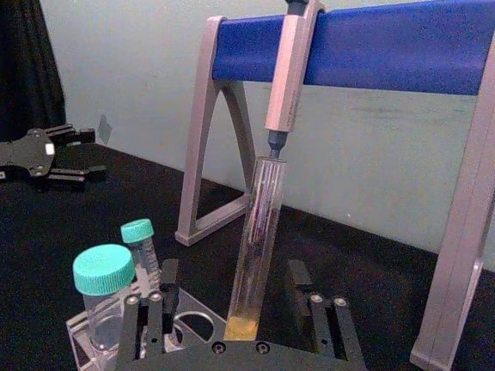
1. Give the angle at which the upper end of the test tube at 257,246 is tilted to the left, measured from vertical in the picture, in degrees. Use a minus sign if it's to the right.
-11
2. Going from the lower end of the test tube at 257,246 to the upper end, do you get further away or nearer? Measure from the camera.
Nearer.
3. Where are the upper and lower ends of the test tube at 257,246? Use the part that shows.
274,158 and 238,342
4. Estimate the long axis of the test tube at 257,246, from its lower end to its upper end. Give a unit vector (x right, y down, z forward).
[0.17, -0.95, -0.25]
